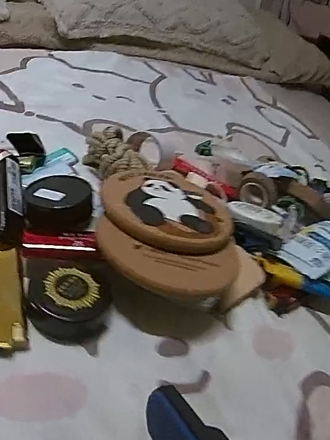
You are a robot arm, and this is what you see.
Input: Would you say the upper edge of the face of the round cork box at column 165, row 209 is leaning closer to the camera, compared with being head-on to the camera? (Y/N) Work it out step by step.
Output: Normal (right, down, forward): (0.26, -0.83, -0.49)
Result: N
